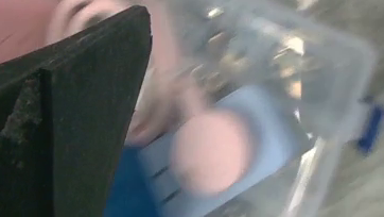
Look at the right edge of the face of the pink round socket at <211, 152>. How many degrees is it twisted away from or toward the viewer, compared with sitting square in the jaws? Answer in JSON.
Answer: {"direction": "toward", "degrees": 11}
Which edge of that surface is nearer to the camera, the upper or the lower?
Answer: the upper edge
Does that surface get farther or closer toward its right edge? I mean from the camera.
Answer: closer
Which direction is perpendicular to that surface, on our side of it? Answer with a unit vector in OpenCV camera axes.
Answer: [-0.42, 0.09, -0.90]
